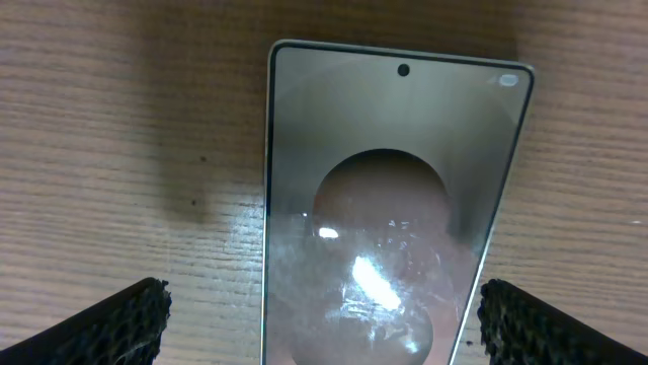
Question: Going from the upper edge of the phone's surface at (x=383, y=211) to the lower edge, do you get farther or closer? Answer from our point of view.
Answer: farther

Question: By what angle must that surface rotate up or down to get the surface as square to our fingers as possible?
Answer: turn it 4° down

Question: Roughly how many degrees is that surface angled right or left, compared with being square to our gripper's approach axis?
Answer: 0°

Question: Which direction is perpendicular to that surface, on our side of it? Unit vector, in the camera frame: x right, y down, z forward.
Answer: [-0.01, 0.37, -0.93]

